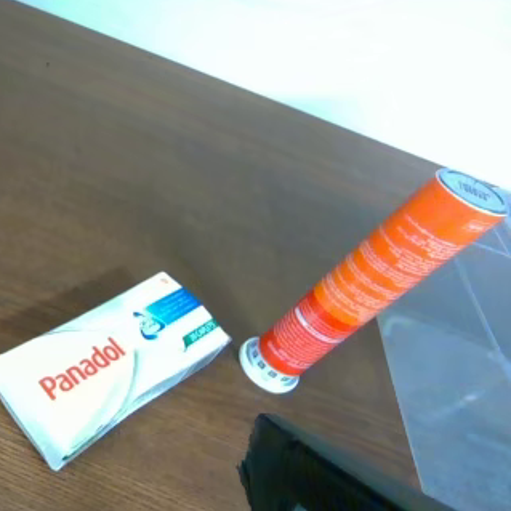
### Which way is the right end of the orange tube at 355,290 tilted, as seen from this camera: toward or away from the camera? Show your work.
Ends: right 480,180; left 253,381
Axis, left to right (right, down, forward): (0.50, -0.66, -0.55)
Result: toward the camera

